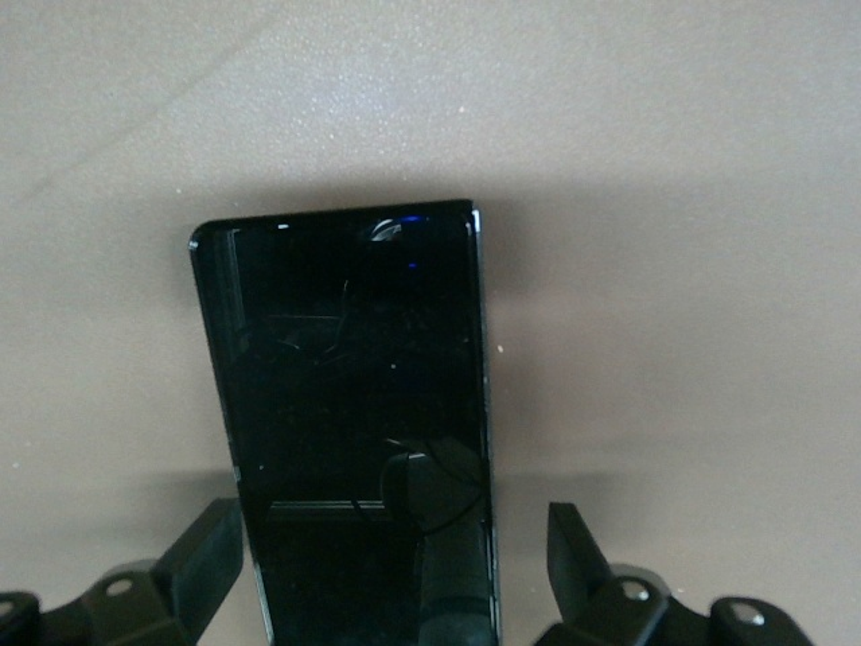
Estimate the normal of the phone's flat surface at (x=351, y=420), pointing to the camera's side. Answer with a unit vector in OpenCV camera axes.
(0.00, 0.27, -0.96)
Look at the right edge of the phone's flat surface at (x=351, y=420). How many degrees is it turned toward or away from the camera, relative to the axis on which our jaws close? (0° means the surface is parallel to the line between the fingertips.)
0 degrees.
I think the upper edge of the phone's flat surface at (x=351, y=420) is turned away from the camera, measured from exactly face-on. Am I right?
No.
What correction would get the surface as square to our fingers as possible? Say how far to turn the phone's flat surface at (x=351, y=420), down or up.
Turn it 10 degrees up.
